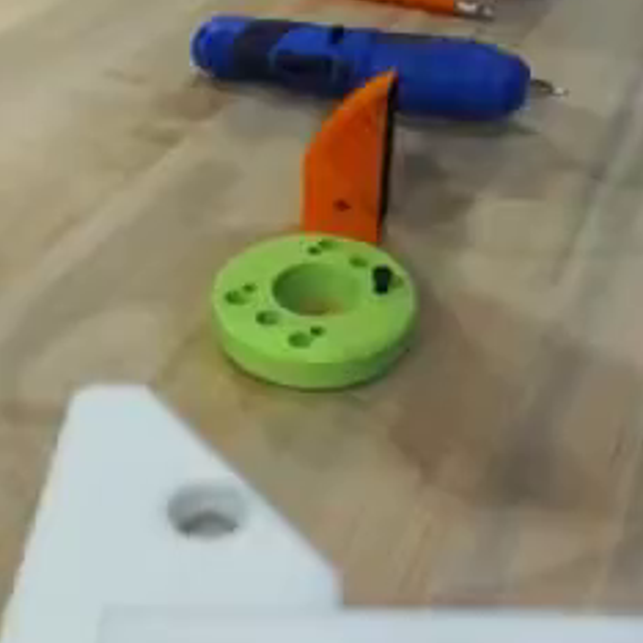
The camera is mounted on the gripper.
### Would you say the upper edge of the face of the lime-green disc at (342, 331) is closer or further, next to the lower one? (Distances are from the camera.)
Further.

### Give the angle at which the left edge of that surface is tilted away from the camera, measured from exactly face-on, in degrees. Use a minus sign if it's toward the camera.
-4

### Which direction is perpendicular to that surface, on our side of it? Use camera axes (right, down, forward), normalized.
(0.03, -0.76, -0.65)

